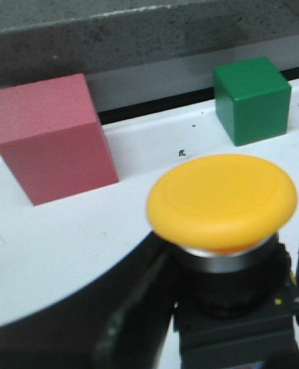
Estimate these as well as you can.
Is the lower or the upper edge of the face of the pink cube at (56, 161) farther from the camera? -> Lower
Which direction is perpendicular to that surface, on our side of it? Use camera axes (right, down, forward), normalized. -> (0.23, 0.71, -0.67)
